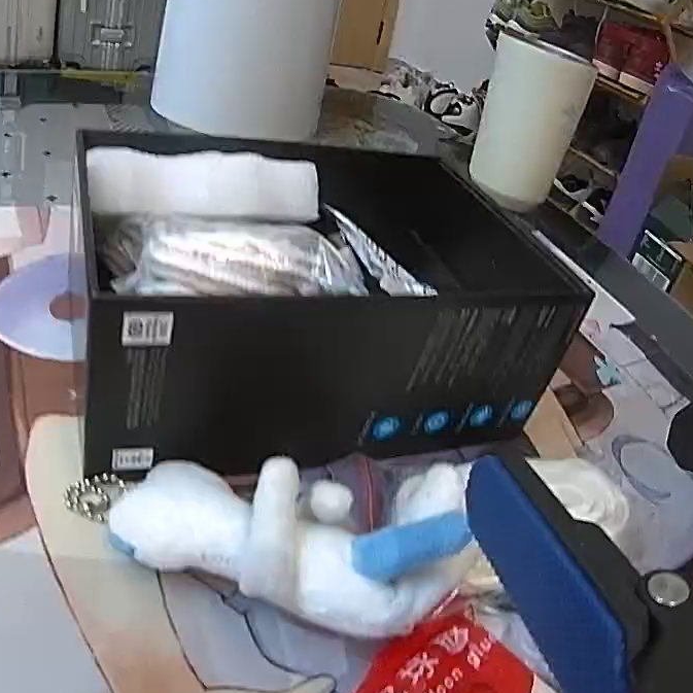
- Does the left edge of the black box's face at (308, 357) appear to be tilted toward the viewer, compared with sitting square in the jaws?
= yes
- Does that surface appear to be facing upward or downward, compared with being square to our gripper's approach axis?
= downward
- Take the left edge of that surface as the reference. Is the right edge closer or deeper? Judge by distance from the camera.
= deeper
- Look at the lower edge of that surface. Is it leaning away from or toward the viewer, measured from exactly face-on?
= away from the viewer
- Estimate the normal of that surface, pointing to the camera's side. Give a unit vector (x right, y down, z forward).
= (0.38, 0.63, -0.67)
